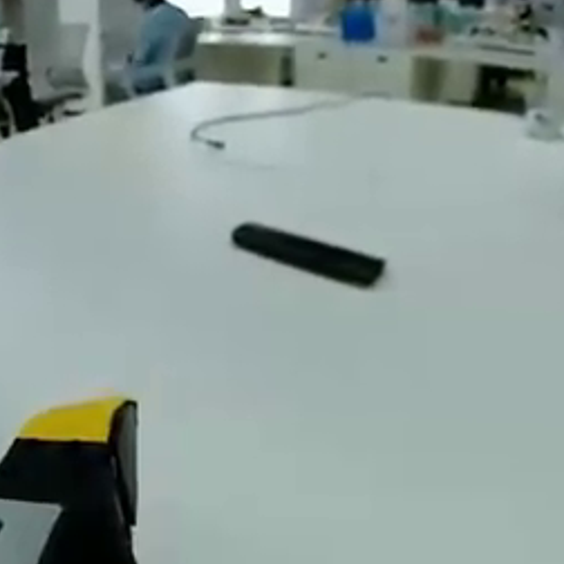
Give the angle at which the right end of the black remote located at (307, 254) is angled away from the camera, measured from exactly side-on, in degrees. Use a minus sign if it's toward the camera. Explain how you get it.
Ends: right (381, 277); left (234, 230)
Axis, left to right (right, down, forward): [0.81, 0.29, -0.50]
Result: -29
